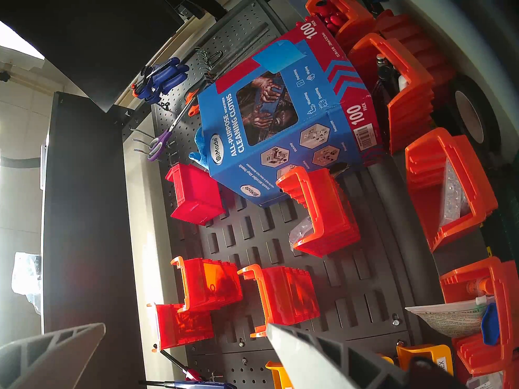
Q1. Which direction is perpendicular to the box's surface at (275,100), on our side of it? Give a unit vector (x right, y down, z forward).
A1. (-0.45, -0.32, -0.83)

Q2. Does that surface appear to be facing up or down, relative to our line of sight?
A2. up

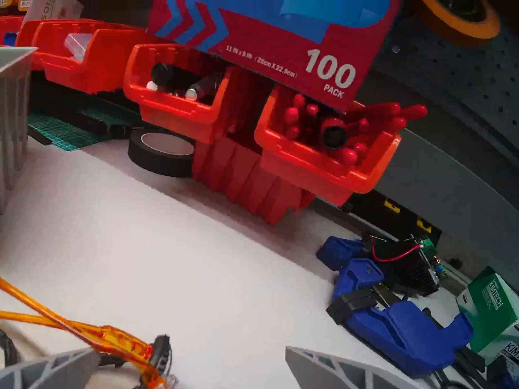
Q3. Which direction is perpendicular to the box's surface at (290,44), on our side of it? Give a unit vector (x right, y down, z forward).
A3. (-0.28, 0.37, -0.89)

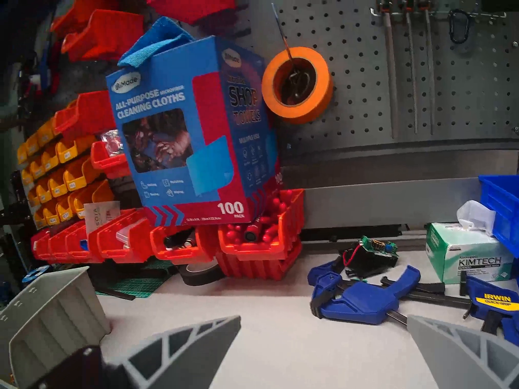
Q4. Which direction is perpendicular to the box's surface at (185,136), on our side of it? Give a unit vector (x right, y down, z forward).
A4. (-0.33, 0.32, -0.89)

